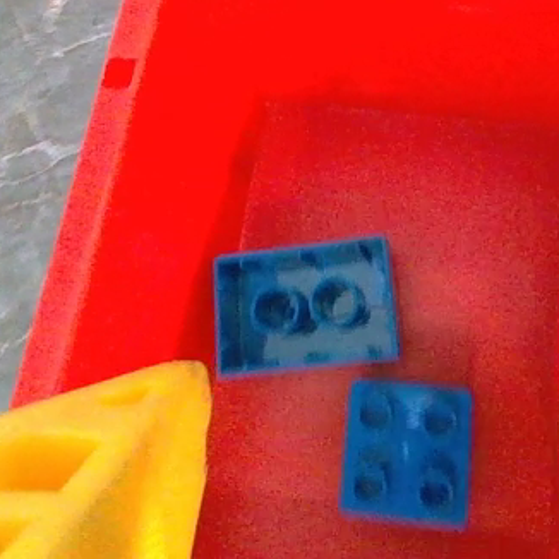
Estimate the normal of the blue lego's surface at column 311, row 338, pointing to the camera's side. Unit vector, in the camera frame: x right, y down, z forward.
(-0.32, -0.10, -0.94)
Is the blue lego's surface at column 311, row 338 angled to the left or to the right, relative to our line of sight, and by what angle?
to the left by 16 deg
